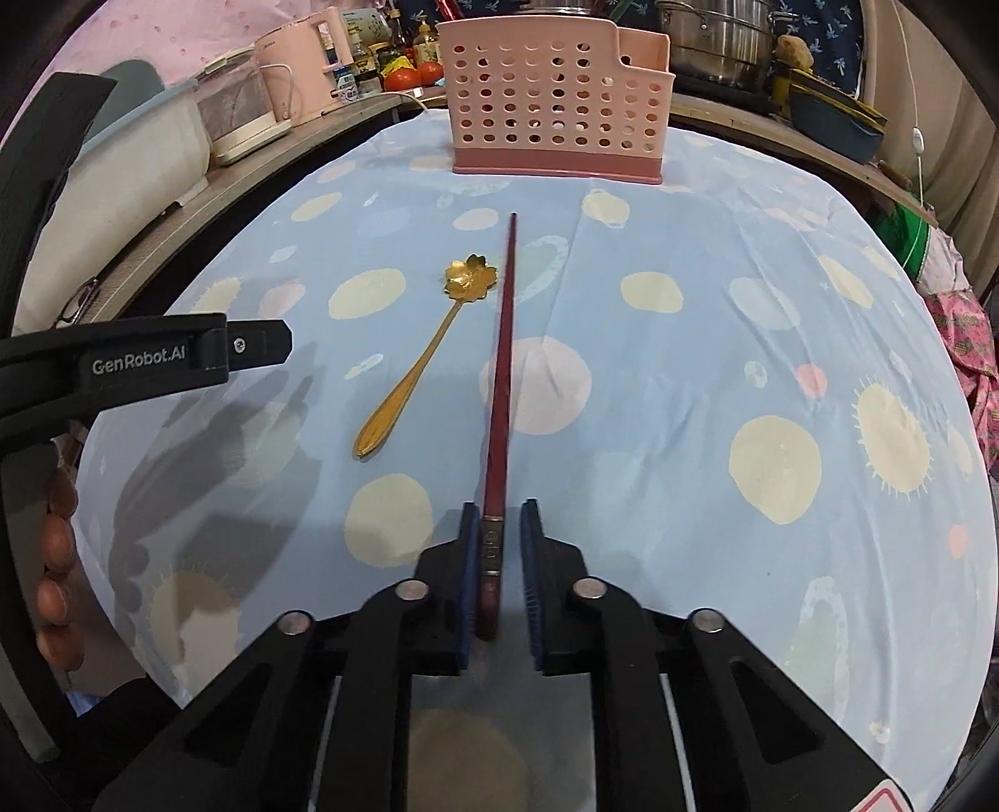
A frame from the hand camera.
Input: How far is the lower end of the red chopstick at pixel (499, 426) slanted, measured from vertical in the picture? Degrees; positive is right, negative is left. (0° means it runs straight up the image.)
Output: -4
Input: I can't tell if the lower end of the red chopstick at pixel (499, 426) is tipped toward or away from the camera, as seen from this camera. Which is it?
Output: toward the camera
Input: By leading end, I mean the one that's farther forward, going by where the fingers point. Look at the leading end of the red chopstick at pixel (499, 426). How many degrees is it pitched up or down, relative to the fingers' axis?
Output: 40° up
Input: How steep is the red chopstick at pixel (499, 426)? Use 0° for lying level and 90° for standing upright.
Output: 2°
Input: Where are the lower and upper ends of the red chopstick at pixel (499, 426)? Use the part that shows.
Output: (486, 640) and (513, 213)
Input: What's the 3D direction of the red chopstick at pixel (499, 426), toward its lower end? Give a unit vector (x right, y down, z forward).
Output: (-0.05, 0.80, -0.60)
